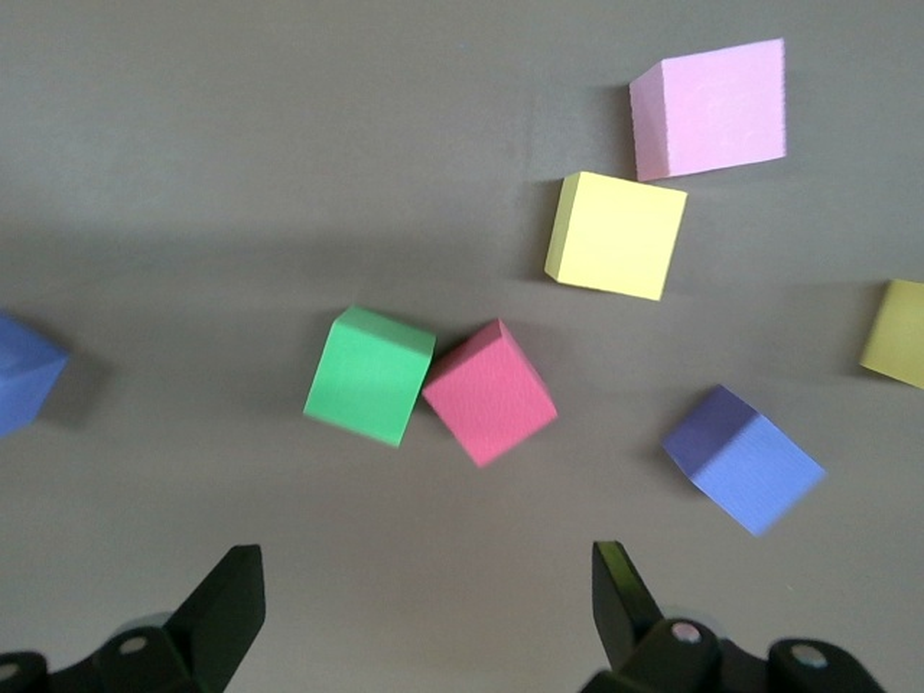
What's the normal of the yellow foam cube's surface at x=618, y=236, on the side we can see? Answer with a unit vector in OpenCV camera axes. x=-0.04, y=0.23, z=-0.97
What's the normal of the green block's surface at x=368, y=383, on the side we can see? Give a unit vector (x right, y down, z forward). x=0.00, y=0.26, z=-0.96
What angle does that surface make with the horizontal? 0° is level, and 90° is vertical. 2°.
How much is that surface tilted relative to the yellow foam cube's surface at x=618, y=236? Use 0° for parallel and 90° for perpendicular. 3°.
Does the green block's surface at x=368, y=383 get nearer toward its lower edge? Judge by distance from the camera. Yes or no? No.
